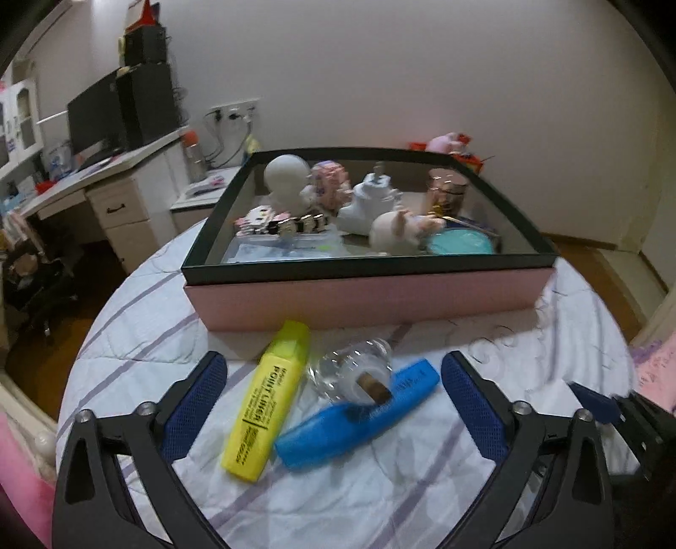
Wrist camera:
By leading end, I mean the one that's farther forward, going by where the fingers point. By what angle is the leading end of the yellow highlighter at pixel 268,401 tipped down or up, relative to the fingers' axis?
Up by 30 deg.
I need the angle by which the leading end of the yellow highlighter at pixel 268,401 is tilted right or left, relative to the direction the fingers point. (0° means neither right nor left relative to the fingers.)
Right by 18 deg.
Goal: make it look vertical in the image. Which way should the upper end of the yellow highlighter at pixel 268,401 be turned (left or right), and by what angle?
Turn it left by 22 deg.
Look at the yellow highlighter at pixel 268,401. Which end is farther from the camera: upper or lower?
The upper end.
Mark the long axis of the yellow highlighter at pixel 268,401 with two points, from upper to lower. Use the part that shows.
300,322 and 237,479
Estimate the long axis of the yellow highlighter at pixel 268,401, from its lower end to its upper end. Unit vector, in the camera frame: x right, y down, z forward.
[0.24, -0.68, 0.69]
